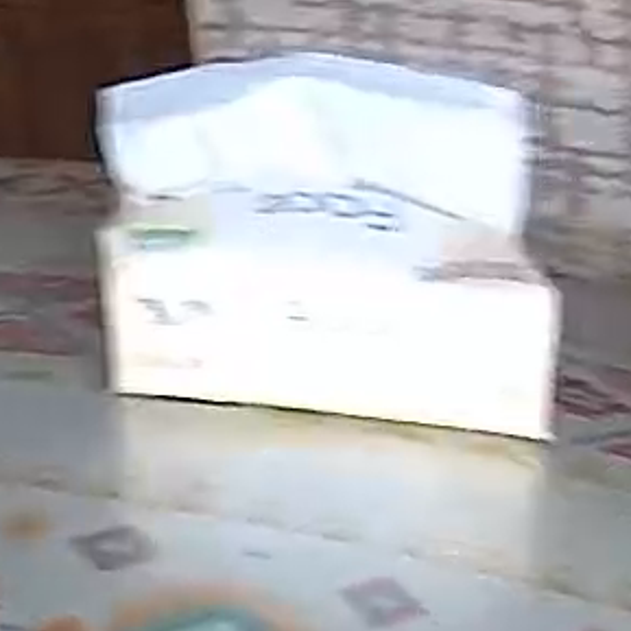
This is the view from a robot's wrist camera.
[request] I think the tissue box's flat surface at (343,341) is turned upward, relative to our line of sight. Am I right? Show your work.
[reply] Normal (right, down, forward): [0.04, 0.31, -0.95]
Result: No.
